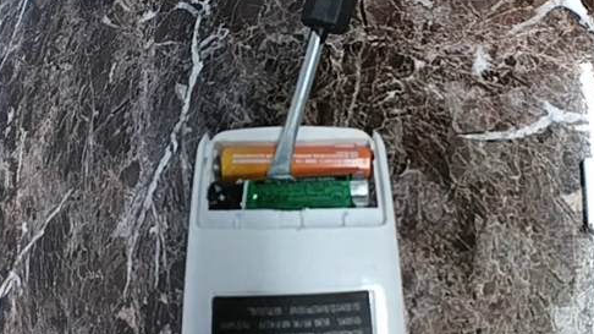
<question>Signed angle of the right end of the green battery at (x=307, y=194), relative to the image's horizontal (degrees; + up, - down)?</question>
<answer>2</answer>
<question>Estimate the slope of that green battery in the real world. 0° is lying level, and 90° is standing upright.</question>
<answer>20 deg</answer>
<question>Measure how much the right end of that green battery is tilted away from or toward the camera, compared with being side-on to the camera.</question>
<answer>Away by 2 deg</answer>
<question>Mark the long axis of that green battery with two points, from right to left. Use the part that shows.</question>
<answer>(x=369, y=191) and (x=244, y=196)</answer>
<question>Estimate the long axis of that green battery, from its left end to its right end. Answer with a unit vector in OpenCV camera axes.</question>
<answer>x=1.00, y=-0.03, z=0.01</answer>
